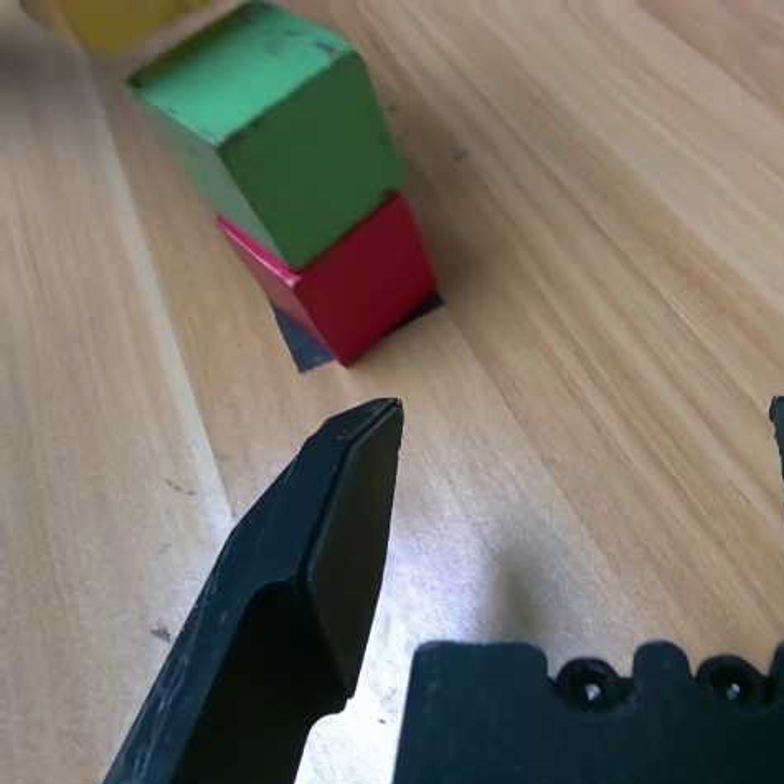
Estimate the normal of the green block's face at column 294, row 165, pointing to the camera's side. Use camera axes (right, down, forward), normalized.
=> [0.61, 0.52, -0.60]
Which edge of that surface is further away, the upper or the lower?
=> Lower
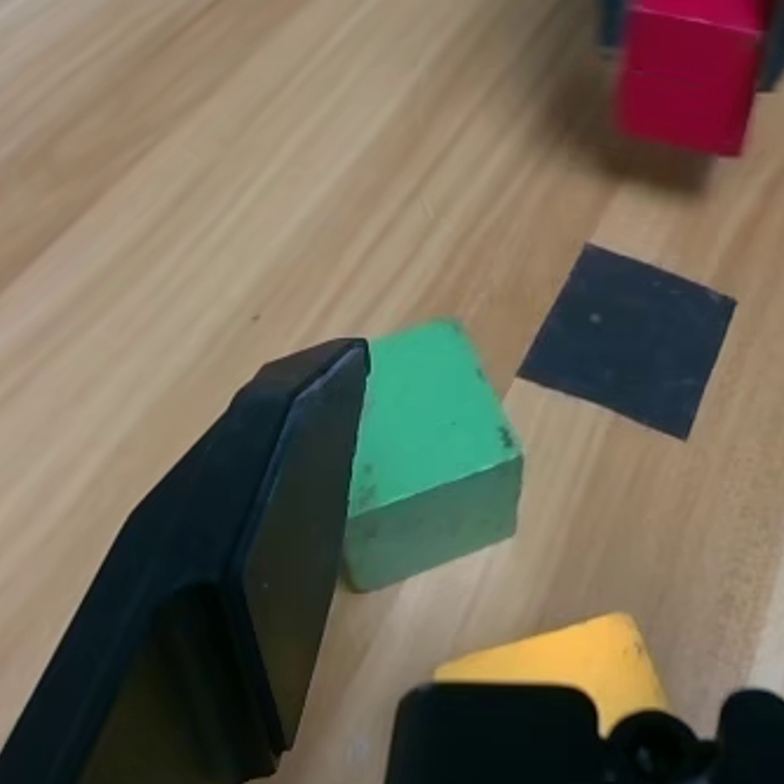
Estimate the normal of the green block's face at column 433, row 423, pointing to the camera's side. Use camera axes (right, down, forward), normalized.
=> [-0.08, -0.55, -0.83]
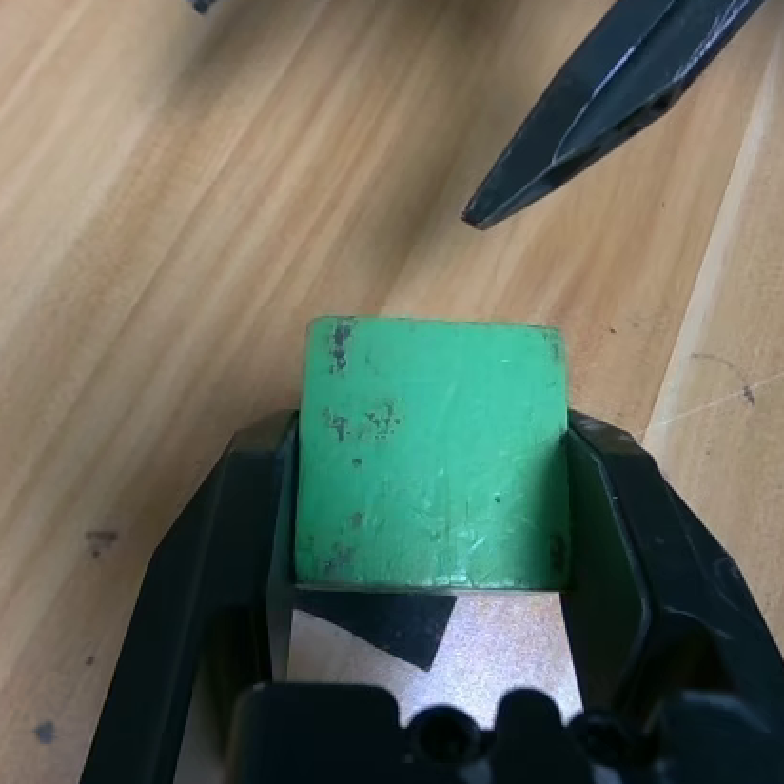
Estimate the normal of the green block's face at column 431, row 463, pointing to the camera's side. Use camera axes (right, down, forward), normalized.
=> [0.09, -0.28, -0.96]
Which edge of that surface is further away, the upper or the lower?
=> Upper
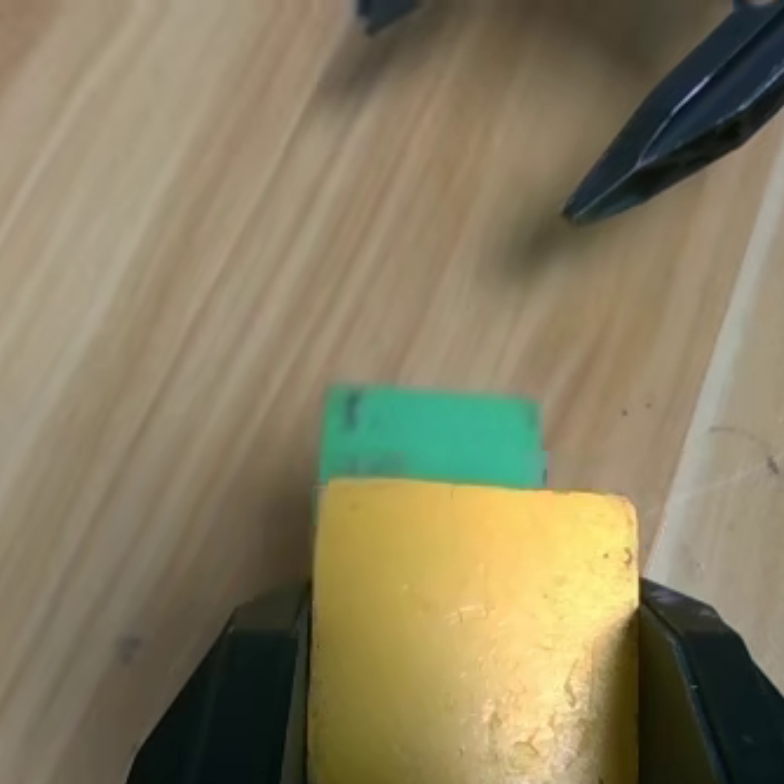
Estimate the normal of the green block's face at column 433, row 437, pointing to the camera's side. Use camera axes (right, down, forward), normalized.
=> [-0.04, -0.65, -0.76]
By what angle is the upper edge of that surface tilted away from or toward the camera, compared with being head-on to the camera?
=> 38 degrees away
